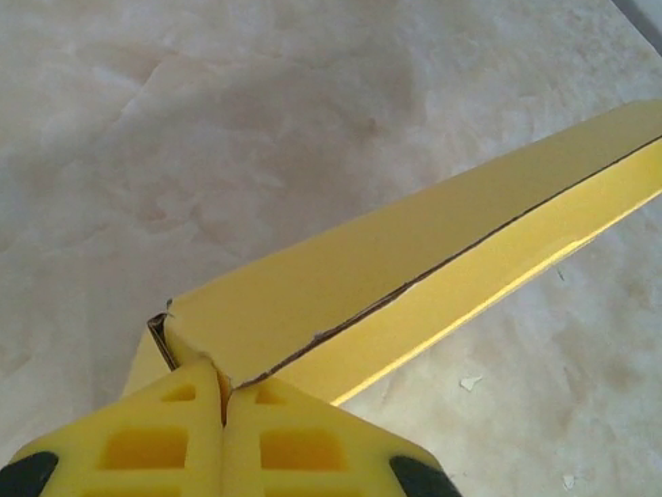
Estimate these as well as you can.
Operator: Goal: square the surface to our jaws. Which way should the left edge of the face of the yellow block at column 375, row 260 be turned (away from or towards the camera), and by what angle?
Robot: Turn it 4° towards the camera
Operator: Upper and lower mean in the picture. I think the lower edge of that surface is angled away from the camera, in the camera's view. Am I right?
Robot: No
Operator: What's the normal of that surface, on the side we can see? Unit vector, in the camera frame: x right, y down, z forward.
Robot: x=0.02, y=-0.87, z=-0.50
